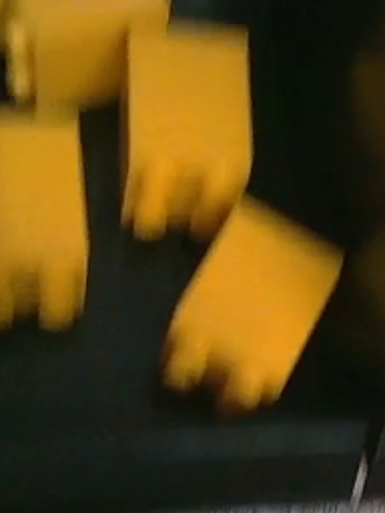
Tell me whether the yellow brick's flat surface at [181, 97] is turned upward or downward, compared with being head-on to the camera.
upward
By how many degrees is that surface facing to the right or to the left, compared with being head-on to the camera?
9° to the right
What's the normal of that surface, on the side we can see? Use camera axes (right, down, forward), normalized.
x=0.13, y=-0.41, z=-0.90
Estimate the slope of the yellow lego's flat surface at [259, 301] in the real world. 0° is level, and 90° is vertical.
1°
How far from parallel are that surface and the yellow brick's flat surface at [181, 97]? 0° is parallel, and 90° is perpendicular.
1°
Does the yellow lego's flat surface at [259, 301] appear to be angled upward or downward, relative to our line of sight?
upward
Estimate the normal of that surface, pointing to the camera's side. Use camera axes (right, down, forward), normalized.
x=0.14, y=-0.39, z=-0.91
